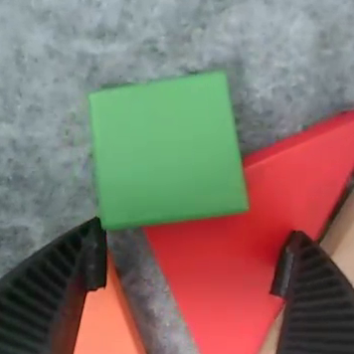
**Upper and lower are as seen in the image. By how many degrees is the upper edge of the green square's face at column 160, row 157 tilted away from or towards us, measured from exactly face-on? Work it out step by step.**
Normal (right, down, forward): [0.01, 0.07, -1.00]
Result: 2 deg towards.

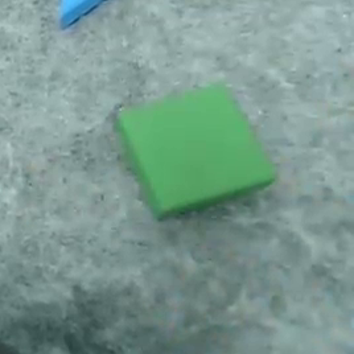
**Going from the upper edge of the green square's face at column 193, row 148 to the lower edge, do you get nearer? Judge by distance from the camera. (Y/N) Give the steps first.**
Normal (right, down, forward): [0.19, -0.41, -0.89]
Result: Y

